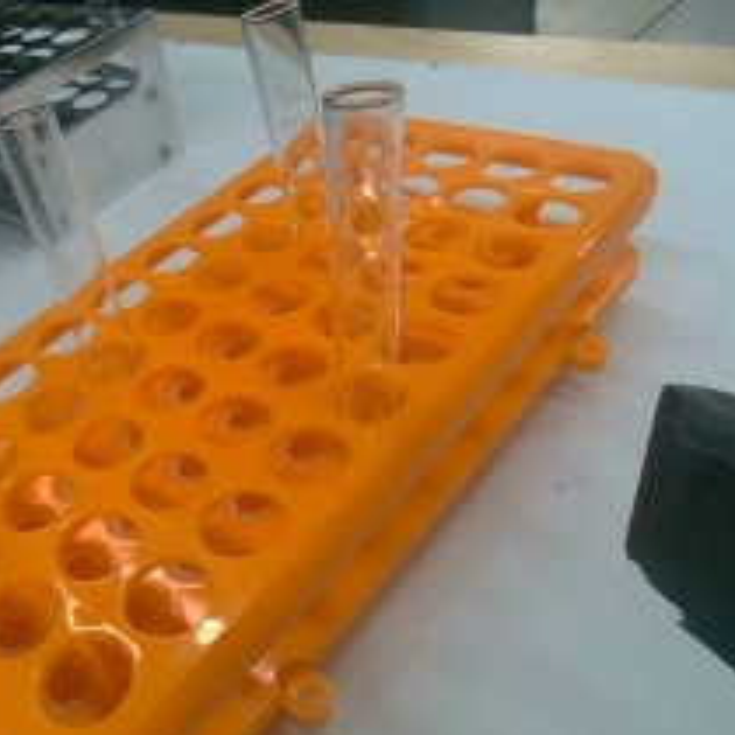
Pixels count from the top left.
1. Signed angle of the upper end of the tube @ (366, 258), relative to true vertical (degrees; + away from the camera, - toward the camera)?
7
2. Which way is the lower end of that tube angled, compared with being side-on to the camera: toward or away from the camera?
away
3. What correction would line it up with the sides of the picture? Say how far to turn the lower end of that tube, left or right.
0°
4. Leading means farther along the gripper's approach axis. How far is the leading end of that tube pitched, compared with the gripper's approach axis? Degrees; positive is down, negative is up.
70
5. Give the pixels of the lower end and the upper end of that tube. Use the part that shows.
(367, 421) and (365, 81)
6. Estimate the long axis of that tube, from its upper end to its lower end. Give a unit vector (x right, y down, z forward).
x=0.01, y=0.83, z=0.56
